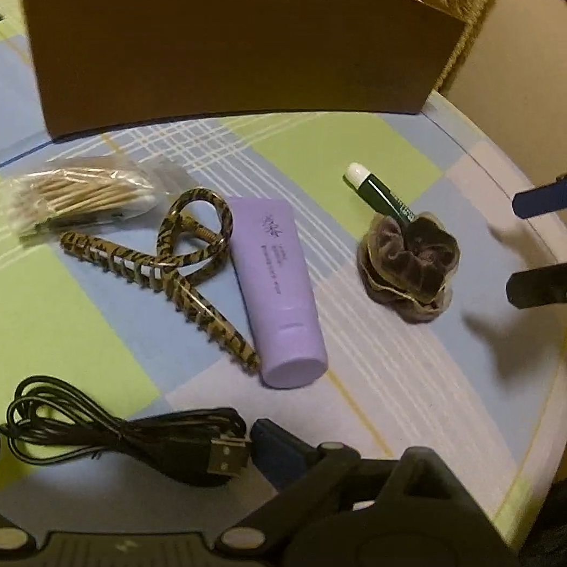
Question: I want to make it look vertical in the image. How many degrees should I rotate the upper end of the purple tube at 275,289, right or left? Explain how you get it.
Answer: Ends: upper 249,191; lower 294,387
Result: turn it 13° right

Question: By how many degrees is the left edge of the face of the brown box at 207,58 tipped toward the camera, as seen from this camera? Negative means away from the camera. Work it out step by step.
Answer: Normal (right, down, forward): x=0.39, y=0.86, z=-0.33
Result: 26

